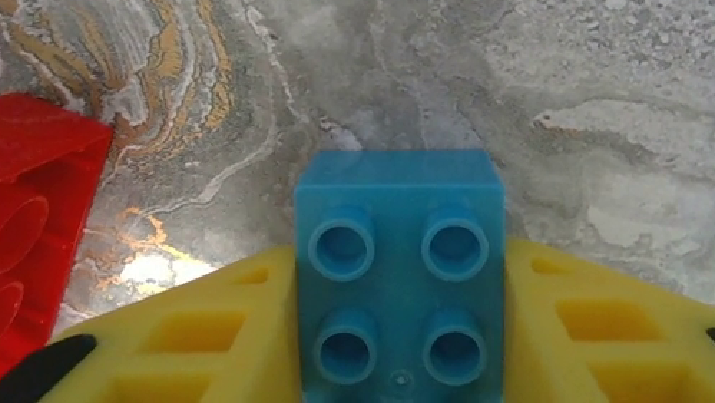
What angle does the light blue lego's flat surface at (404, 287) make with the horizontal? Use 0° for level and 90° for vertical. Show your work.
Normal (right, down, forward): [-0.07, 0.30, -0.95]
Up: [-0.10, 0.35, -0.93]
Result: 4 degrees.
